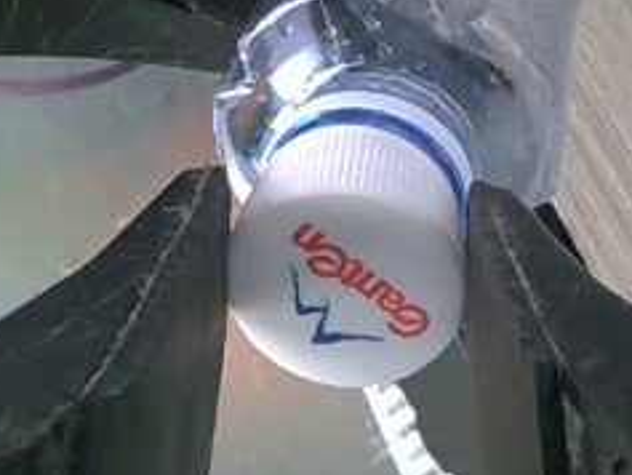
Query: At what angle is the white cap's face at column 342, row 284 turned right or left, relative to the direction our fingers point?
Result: 1° left
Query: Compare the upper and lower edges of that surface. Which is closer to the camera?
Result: Upper
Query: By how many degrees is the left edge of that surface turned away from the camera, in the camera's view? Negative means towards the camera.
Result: 3
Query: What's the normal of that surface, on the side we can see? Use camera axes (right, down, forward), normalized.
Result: [-0.06, 0.58, -0.81]
